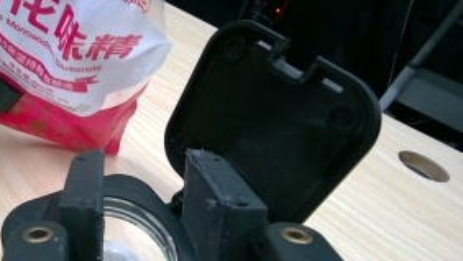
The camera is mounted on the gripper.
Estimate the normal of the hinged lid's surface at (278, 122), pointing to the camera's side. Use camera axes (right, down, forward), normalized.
x=-0.58, y=0.04, z=-0.81
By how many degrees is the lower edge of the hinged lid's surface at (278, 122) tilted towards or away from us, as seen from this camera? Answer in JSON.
{"direction": "away", "degrees": 1}
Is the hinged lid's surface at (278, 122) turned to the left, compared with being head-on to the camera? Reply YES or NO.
YES
